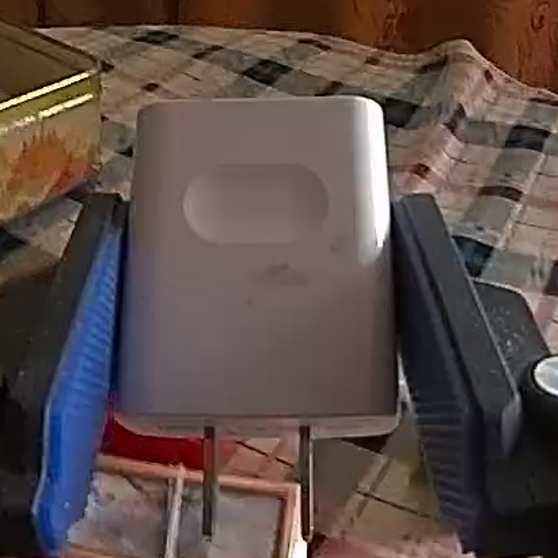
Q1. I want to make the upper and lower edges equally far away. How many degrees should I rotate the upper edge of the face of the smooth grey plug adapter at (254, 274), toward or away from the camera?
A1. Turn it 16° toward the camera.

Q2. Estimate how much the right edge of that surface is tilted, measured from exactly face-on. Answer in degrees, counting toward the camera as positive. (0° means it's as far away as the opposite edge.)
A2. 3

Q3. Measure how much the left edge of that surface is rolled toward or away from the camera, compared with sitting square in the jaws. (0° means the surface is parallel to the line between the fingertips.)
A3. 3° away from the camera.

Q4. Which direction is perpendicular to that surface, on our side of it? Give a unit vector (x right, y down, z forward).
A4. [-0.02, -0.27, -0.96]

